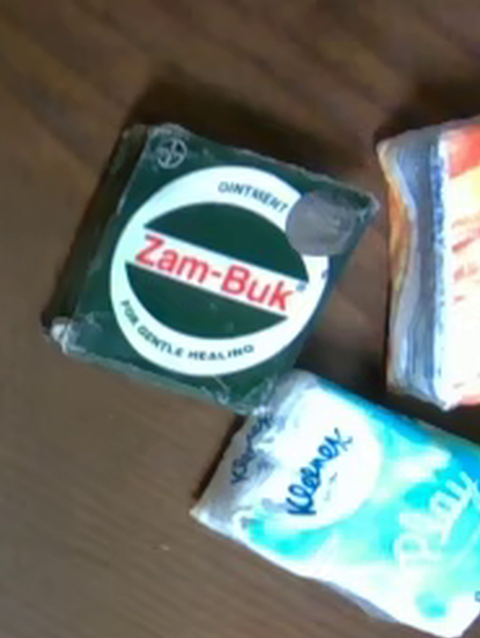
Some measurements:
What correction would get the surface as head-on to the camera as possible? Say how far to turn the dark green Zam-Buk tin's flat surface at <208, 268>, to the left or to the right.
turn it 22 degrees left
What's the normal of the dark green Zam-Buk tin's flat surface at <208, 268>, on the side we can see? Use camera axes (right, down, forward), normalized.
[0.41, 0.07, -0.91]
